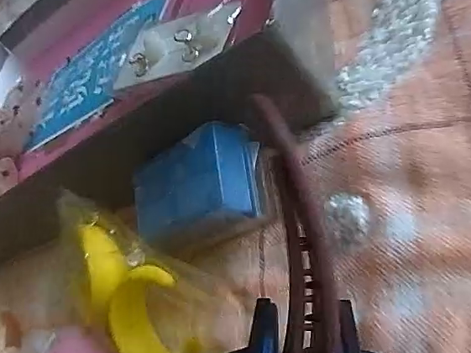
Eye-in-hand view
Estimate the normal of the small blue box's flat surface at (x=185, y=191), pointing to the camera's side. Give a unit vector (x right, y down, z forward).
x=-0.64, y=-0.23, z=-0.73
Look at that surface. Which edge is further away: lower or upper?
Upper.
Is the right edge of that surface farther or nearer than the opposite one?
Nearer.
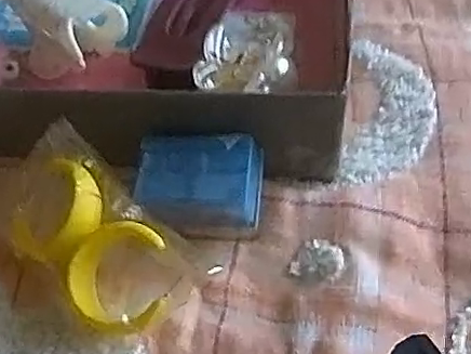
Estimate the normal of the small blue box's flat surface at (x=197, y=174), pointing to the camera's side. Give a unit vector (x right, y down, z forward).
x=-0.13, y=-0.47, z=-0.87
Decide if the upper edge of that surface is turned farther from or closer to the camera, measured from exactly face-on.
Farther.
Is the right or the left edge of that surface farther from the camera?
Left.
